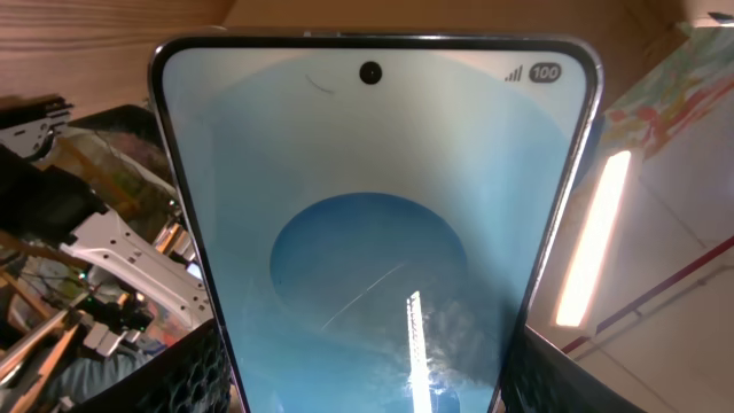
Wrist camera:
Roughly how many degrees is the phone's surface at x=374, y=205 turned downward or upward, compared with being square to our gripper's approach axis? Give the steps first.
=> Normal (right, down, forward): x=-0.03, y=0.48, z=-0.88
Fingers: x=0.00, y=-0.44, z=0.90
Result: Downward by 3°.
